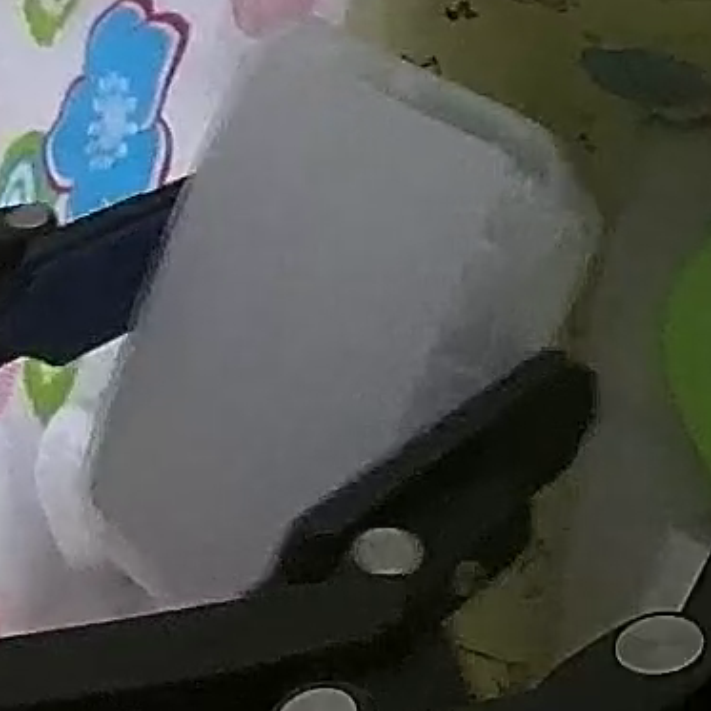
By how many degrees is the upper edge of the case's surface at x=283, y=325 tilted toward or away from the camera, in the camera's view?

6 degrees away

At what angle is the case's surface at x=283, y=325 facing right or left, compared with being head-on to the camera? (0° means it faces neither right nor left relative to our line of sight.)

43 degrees left

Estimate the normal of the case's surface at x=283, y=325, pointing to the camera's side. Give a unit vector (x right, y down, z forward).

x=-0.63, y=-0.05, z=-0.78

